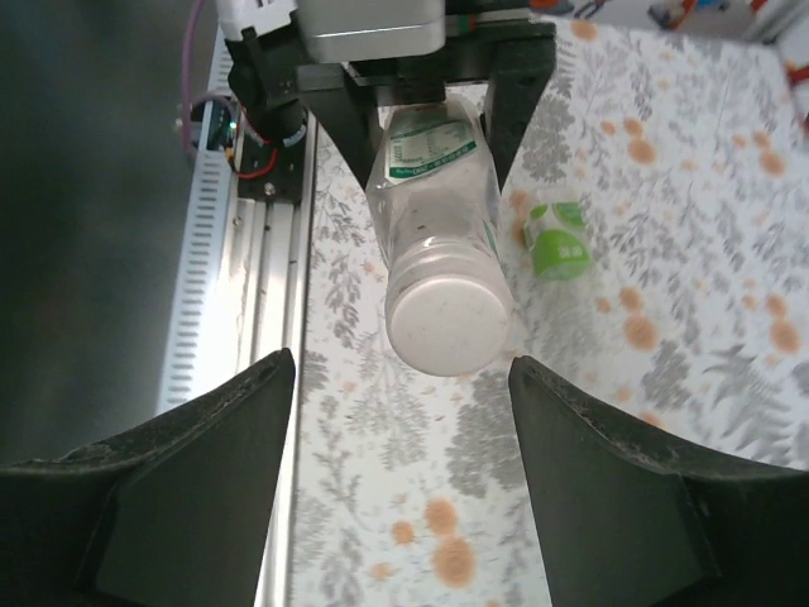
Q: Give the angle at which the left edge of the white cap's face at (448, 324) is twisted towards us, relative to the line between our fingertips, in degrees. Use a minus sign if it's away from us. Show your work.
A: Normal (right, down, forward): [0.00, 0.49, -0.87]
Line between the fingertips: [1.00, 0.00, -0.01]
Result: 1
